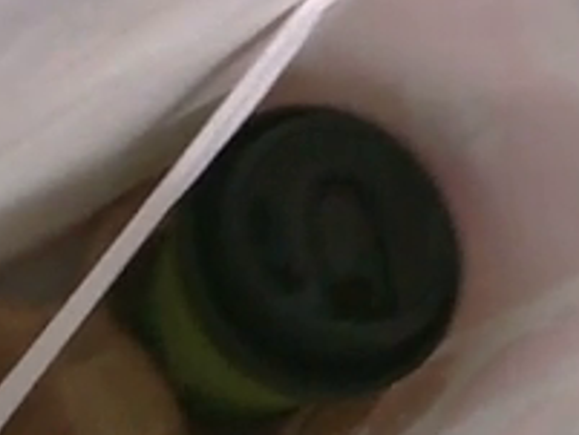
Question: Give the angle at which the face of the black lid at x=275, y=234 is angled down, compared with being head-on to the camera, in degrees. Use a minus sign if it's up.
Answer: -18

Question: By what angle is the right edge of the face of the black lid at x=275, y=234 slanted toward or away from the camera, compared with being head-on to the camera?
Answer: 22° away.

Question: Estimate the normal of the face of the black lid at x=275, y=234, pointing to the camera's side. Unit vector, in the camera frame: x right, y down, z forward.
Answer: (0.37, -0.31, -0.88)

